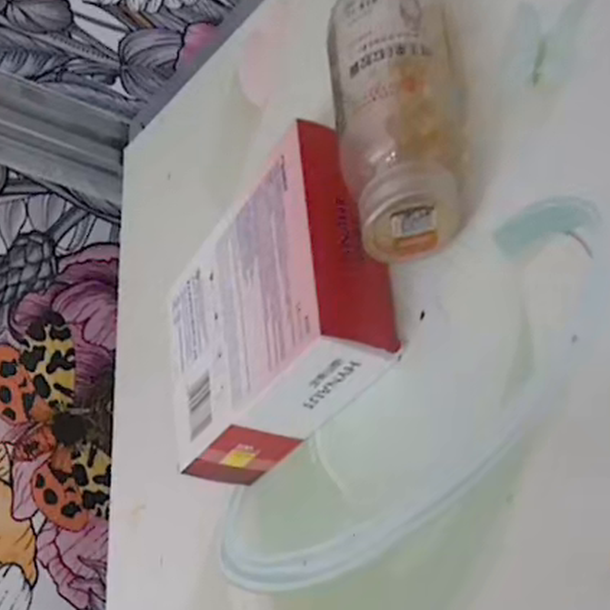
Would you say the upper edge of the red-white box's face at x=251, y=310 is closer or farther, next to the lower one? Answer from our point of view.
Farther
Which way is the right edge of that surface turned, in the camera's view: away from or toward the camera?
Toward
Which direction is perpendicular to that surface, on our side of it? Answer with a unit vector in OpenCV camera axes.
x=-0.81, y=-0.22, z=-0.54
